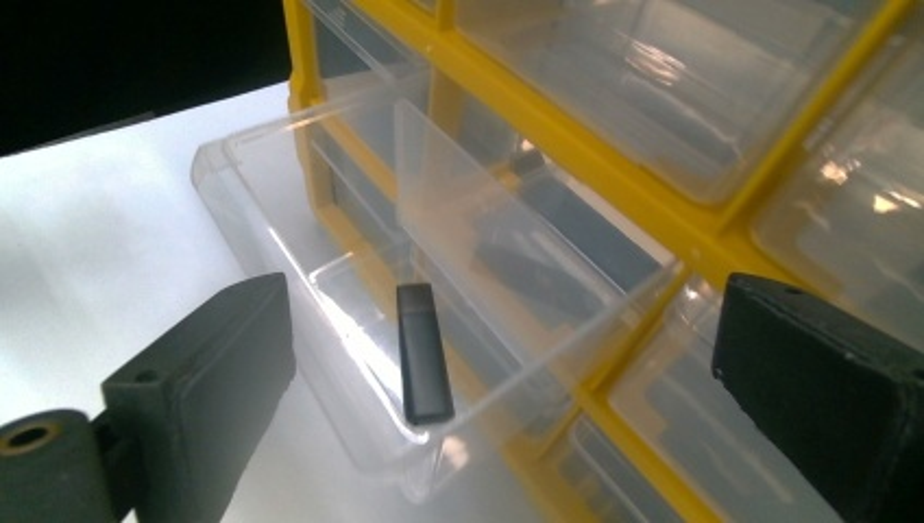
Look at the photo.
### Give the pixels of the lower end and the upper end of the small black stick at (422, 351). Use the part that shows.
(431, 423) and (413, 282)

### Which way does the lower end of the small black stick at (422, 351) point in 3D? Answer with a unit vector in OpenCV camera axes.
(0.16, 0.80, -0.57)

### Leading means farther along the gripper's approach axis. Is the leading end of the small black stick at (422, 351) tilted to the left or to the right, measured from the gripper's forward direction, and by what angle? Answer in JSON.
{"direction": "left", "degrees": 11}

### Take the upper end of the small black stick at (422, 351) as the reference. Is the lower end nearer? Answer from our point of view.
Yes

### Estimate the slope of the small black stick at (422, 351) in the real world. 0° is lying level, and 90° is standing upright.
2 degrees

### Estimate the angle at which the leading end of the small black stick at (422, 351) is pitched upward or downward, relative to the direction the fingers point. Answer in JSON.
{"direction": "up", "degrees": 36}

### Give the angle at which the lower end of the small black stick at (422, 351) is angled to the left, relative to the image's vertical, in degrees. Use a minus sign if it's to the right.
-7

